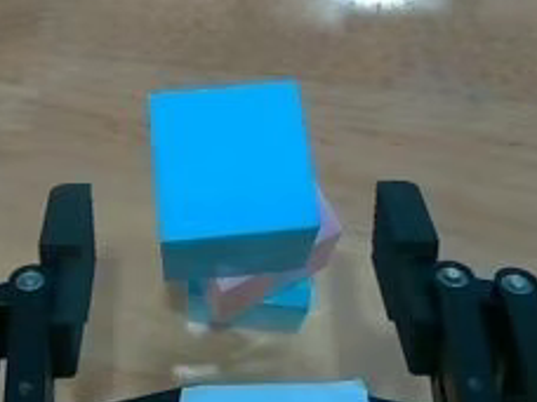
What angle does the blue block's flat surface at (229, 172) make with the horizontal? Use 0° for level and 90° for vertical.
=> 7 degrees.
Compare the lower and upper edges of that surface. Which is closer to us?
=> Lower.
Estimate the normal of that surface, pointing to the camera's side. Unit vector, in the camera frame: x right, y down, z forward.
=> [0.02, -0.39, -0.92]
